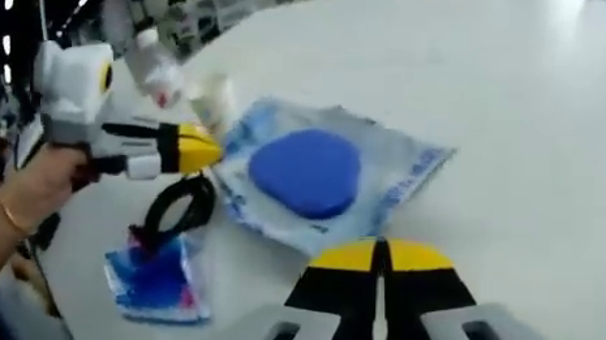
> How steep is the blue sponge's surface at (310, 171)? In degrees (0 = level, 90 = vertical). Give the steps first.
Normal (right, down, forward): [-0.39, -0.56, -0.73]
Up: [-0.31, -0.66, -0.68]
Result: 8 deg
